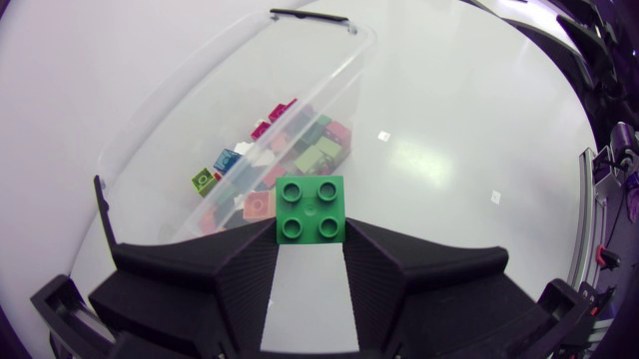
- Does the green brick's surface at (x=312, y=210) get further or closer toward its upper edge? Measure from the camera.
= Further.
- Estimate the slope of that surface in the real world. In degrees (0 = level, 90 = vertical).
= 13°.
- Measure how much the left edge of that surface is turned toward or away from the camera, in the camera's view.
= 0°.
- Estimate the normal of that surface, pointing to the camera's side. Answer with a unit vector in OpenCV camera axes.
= x=0.03, y=-0.30, z=-0.95
